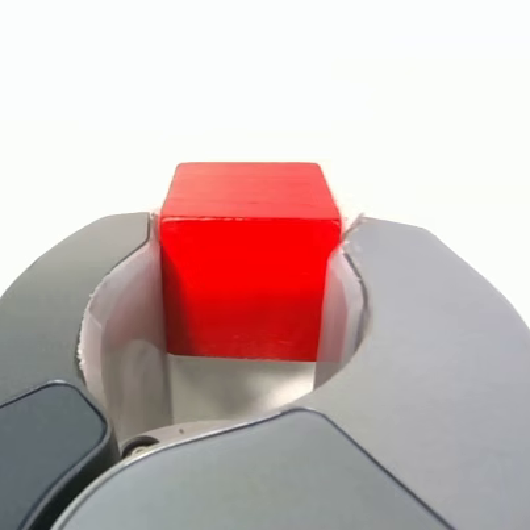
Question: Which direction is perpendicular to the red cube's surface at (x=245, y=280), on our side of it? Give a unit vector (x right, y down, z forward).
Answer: [-0.02, 0.47, -0.88]

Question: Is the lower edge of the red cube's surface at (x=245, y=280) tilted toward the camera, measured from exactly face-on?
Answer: No.

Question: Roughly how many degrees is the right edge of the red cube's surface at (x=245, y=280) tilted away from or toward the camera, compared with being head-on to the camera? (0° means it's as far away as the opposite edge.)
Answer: 3 deg toward.

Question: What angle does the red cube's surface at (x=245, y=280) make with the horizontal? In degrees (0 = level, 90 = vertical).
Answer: 3 deg.

